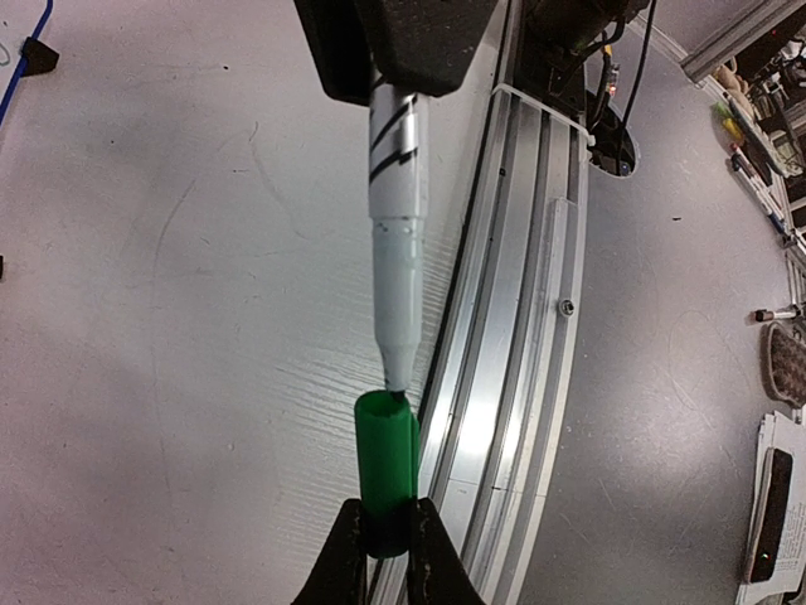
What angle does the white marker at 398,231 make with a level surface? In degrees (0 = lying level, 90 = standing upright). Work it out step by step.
Ends: upper 398,72; lower 397,391
Axis, lower to upper (right, down, forward): x=0.01, y=-0.98, z=-0.22
Up: x=0.31, y=-0.24, z=-0.92
Result: 26°

